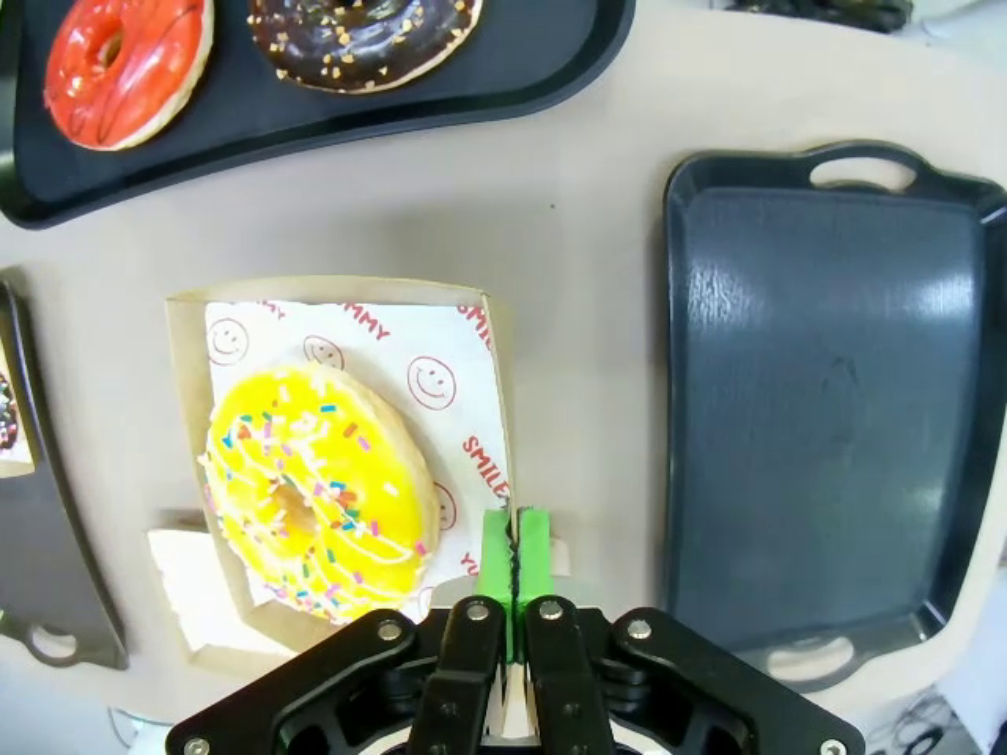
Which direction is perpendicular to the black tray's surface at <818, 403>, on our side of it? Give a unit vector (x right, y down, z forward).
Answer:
(-0.03, 0.25, -0.97)
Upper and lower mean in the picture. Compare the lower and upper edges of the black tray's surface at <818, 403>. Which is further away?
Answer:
Lower.
